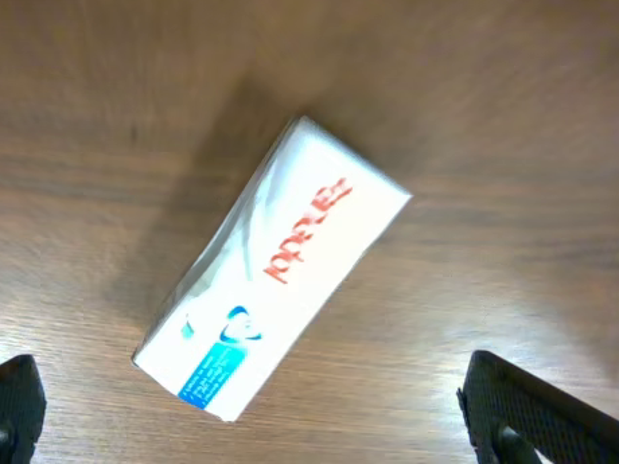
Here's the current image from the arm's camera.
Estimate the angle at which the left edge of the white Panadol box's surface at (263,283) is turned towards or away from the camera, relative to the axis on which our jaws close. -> away by 1°
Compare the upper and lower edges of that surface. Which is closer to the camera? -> upper
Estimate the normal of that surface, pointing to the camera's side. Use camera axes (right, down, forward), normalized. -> x=0.09, y=0.24, z=-0.97
